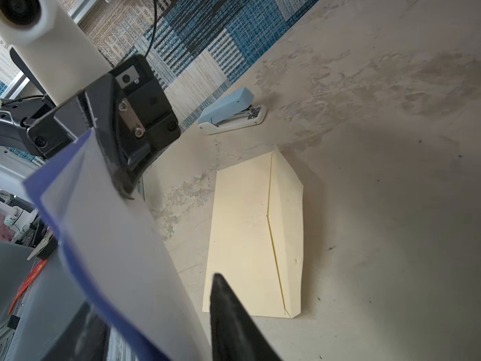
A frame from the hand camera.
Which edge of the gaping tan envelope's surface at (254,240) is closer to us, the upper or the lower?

Lower.

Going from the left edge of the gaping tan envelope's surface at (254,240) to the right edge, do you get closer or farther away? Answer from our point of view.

Closer.

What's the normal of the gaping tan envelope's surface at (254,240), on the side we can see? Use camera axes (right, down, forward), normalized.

(-0.51, -0.56, -0.65)

